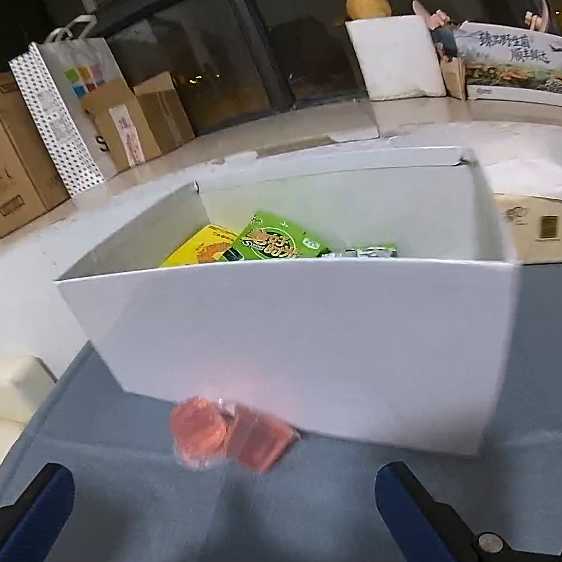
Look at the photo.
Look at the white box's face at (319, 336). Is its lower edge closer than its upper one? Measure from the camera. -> no
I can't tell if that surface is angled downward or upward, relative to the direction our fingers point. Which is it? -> down
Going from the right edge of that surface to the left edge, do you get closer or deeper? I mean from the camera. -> deeper
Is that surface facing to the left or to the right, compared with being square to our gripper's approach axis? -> left
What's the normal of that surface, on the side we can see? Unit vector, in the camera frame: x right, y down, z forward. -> x=-0.36, y=0.55, z=-0.75
